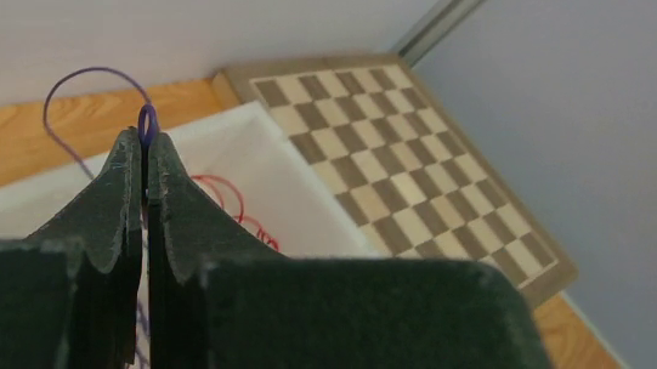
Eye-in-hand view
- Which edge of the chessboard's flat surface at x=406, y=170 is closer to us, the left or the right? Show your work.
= Normal (right, down, forward): (0.60, -0.51, -0.62)
Result: The left edge
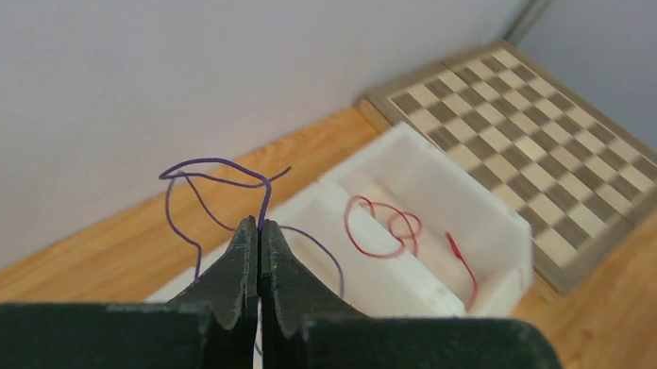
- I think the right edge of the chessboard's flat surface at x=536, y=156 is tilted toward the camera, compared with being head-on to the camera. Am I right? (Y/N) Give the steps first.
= Normal (right, down, forward): (0.26, -0.56, -0.79)
Result: N
